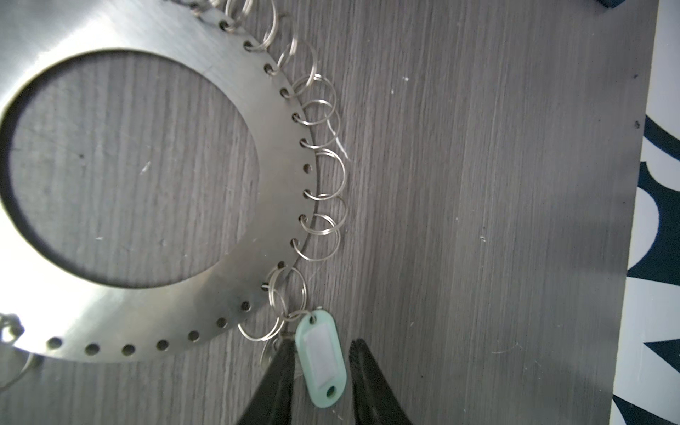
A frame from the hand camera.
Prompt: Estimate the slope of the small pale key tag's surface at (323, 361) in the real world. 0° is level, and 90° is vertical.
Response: 4°

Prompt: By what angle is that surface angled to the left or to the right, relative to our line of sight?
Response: 25° right

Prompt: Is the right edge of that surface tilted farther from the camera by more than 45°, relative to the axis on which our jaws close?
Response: no

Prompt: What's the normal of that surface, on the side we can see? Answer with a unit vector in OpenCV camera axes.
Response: x=0.45, y=-0.03, z=-0.89

